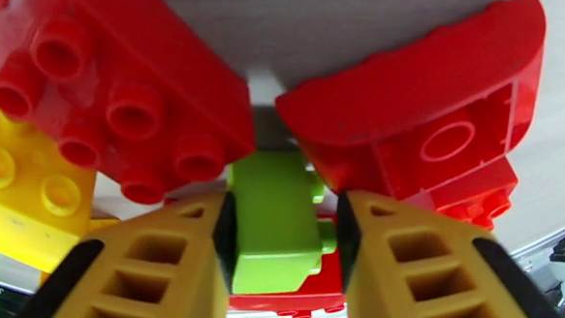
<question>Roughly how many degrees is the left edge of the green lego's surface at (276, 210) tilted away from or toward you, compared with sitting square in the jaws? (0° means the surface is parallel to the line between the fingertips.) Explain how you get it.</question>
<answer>Normal (right, down, forward): [0.11, -0.59, -0.80]
Line between the fingertips: [1.00, 0.00, 0.03]
Result: 5° toward me</answer>
